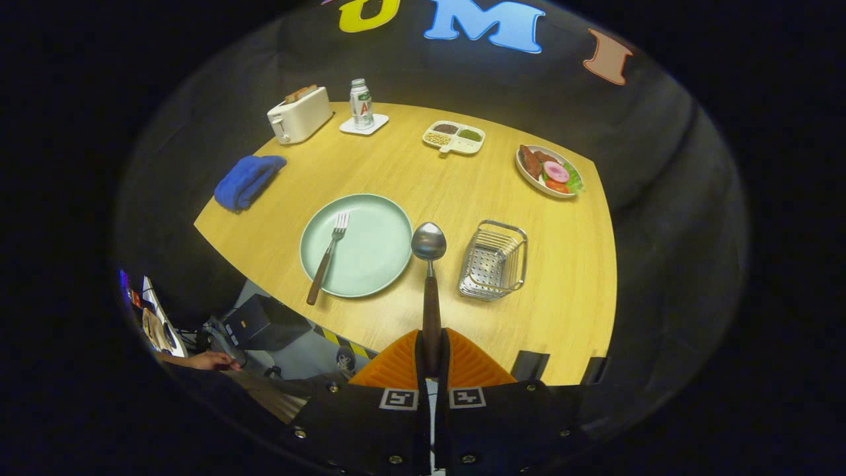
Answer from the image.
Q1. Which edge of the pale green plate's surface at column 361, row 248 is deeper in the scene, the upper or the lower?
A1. The upper edge

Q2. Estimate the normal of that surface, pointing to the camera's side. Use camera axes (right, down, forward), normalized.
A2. [0.04, -0.45, -0.89]

